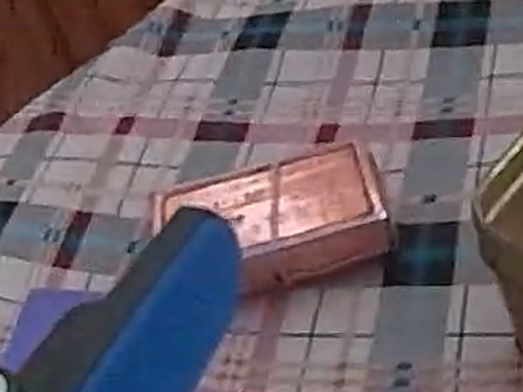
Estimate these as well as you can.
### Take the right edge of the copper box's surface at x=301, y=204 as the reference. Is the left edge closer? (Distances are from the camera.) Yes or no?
no

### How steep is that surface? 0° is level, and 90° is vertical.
4 deg

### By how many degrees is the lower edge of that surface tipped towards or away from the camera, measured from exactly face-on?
48 deg towards the camera

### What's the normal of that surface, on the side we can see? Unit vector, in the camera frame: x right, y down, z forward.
[-0.31, -0.72, -0.62]

